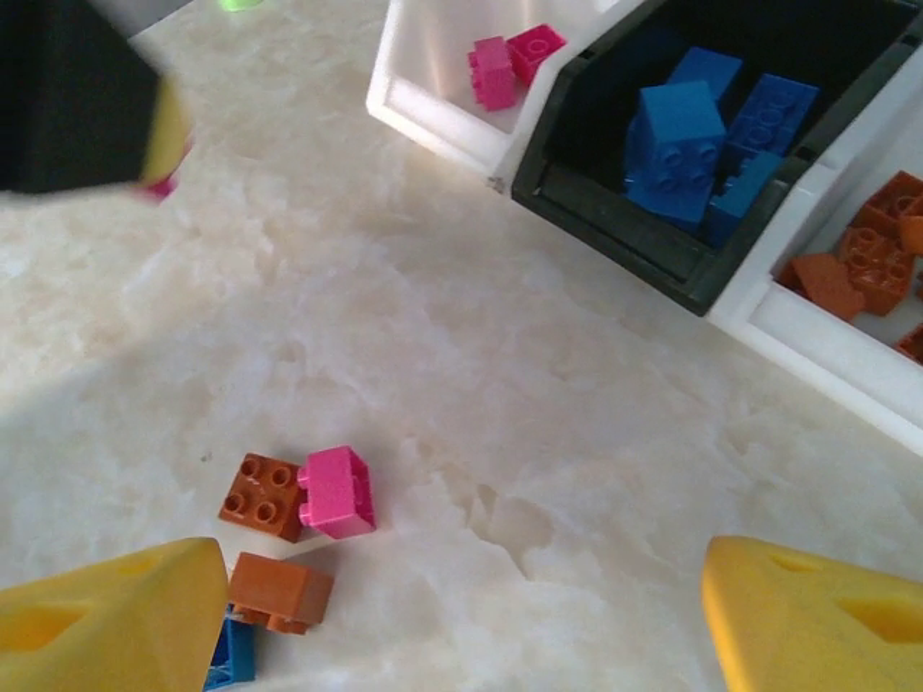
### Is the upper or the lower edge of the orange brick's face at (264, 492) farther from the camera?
the upper edge

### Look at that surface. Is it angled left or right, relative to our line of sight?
left

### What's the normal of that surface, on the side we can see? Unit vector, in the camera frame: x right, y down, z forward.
x=-0.11, y=-0.48, z=-0.87

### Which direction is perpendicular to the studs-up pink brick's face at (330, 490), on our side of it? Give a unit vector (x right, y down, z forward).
x=-0.11, y=-0.48, z=-0.87

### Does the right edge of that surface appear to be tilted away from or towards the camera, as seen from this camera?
towards the camera

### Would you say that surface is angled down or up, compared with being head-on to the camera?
up

